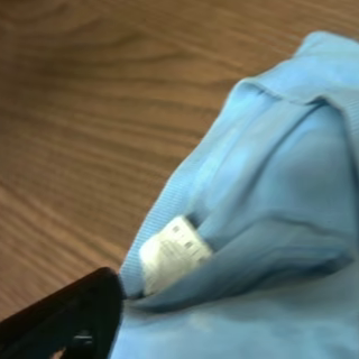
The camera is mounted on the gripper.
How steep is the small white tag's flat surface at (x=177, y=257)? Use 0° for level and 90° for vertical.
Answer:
12°.
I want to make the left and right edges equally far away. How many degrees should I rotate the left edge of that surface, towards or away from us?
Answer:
Turn it 15° towards us.
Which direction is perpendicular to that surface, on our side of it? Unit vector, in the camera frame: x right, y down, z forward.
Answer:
(-0.25, -0.06, -0.97)
